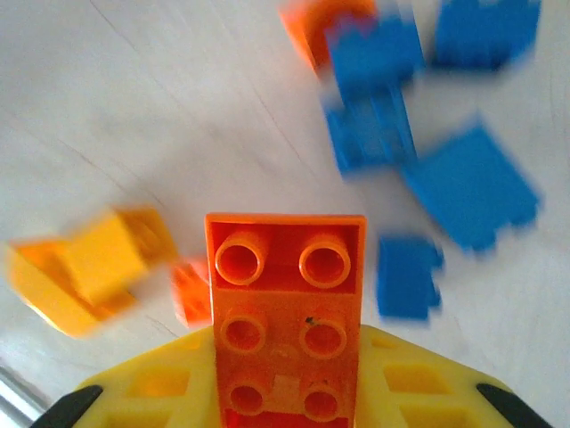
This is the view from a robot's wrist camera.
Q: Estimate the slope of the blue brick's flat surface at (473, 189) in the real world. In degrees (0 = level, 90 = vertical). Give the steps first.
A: Normal (right, down, forward): [-0.21, 0.08, -0.97]
Up: [-0.22, 0.08, -0.97]
Result: 1 degree
